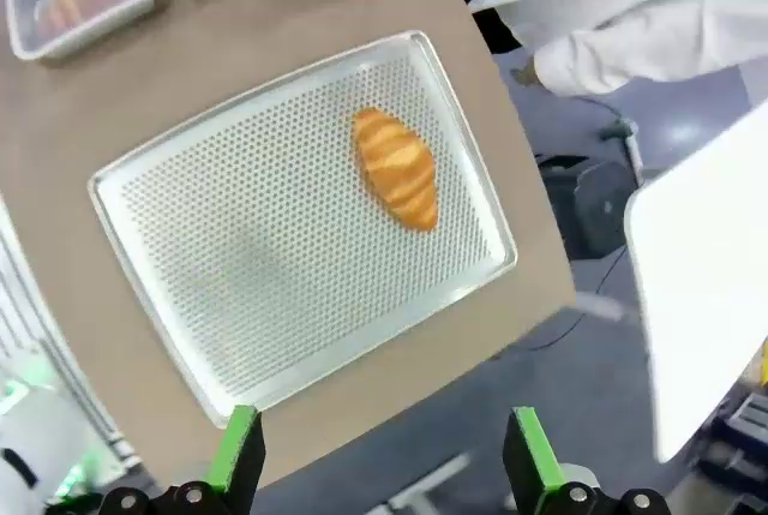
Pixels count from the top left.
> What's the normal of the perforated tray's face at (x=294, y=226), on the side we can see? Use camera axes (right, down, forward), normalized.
(0.31, 0.07, -0.95)
